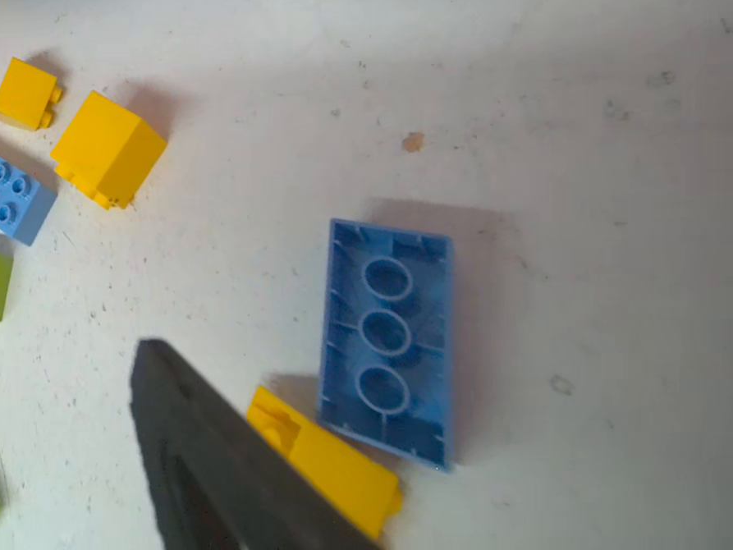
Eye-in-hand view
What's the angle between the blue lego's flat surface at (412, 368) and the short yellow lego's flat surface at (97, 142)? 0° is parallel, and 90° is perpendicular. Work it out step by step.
Normal (right, down, forward): [-0.19, -0.25, -0.95]
Other normal: [-0.13, -0.19, -0.97]
Result: 5 deg

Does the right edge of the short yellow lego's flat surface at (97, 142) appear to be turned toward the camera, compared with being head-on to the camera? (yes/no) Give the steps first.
Normal (right, down, forward): [-0.13, -0.19, -0.97]
Result: yes

